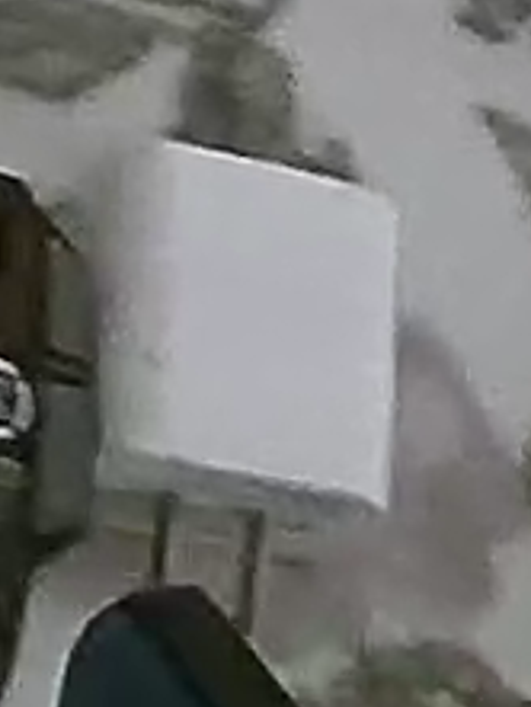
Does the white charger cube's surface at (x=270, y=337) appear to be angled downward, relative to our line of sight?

No

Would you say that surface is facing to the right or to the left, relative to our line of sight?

Right

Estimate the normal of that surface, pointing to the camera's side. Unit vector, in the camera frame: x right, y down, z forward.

x=0.40, y=-0.34, z=-0.85

